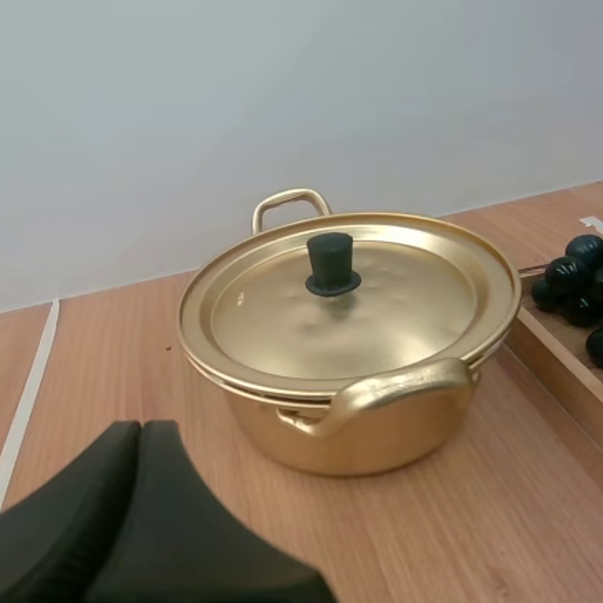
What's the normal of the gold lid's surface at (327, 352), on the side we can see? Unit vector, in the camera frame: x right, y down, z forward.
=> [-0.14, -0.83, -0.54]
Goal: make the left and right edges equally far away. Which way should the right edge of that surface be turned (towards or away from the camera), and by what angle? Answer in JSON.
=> {"turn": "away", "degrees": 9}
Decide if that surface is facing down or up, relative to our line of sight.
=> up
